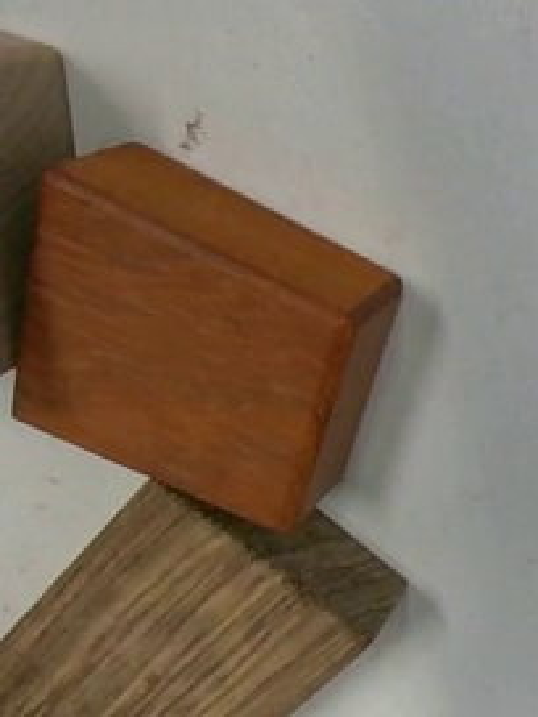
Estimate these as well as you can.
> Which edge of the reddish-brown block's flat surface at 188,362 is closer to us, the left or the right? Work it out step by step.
Normal (right, down, forward): (-0.44, 0.37, -0.82)
Result: the right edge
